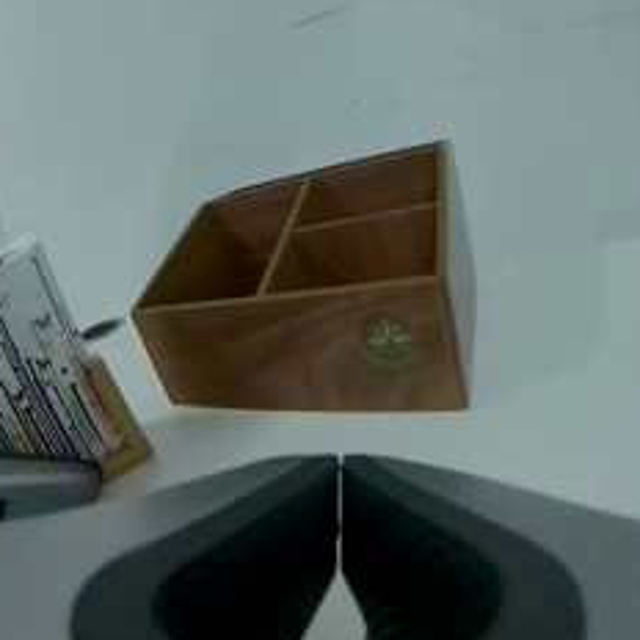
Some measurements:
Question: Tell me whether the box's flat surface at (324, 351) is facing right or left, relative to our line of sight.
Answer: Left

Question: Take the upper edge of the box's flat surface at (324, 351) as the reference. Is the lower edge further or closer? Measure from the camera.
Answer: Further

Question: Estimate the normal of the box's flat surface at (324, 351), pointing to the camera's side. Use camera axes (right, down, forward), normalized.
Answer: [-0.32, 0.54, -0.78]

